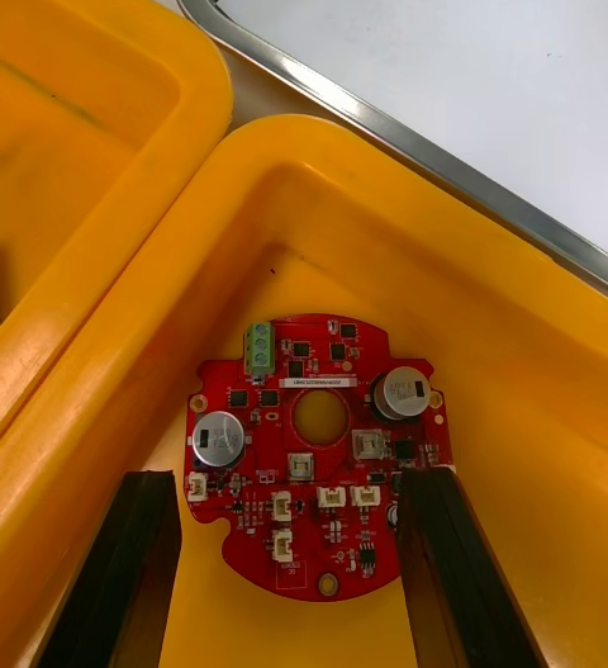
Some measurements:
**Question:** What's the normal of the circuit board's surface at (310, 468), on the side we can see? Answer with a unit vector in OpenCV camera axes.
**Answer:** (0.09, -0.26, -0.96)

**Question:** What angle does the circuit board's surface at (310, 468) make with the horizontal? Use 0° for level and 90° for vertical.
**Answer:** 10°.

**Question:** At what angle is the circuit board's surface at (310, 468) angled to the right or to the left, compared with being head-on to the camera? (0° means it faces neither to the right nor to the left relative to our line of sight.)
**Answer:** Right by 6°.

